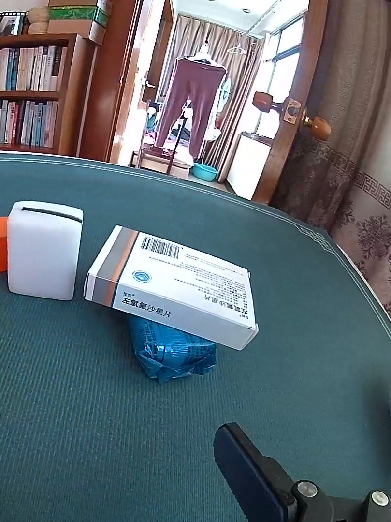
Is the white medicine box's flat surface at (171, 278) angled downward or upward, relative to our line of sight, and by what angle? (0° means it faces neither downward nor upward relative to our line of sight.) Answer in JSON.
{"direction": "up", "degrees": 53}

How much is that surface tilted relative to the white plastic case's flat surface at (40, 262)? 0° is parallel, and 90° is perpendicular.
88 deg.

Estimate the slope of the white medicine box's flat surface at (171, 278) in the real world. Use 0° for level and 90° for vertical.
1 deg.

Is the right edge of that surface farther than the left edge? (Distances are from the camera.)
Yes.

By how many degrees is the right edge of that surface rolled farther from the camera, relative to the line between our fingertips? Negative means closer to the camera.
6

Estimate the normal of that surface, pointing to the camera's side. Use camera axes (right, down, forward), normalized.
x=0.34, y=-0.80, z=-0.50

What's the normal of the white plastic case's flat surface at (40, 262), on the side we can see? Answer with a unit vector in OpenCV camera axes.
x=0.20, y=0.55, z=-0.81

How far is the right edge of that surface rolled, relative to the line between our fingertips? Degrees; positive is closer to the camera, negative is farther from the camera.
3

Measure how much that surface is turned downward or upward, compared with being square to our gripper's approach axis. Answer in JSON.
{"direction": "down", "degrees": 33}

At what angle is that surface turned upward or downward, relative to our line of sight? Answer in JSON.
{"direction": "down", "degrees": 35}

